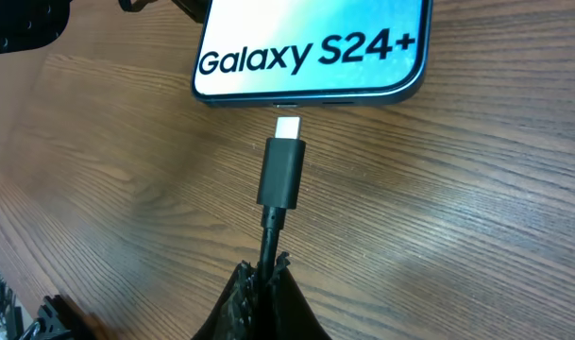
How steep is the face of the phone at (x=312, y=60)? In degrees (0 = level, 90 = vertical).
3°.

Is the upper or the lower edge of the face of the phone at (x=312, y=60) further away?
The upper edge.

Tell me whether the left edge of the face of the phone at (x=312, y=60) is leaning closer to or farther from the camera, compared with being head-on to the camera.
Farther from the camera.

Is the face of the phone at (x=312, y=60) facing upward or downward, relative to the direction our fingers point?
Upward.

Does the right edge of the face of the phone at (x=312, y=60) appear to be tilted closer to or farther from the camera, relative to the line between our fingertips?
Closer to the camera.

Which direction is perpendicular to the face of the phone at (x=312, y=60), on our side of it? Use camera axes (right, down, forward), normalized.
[-0.41, -0.19, -0.89]

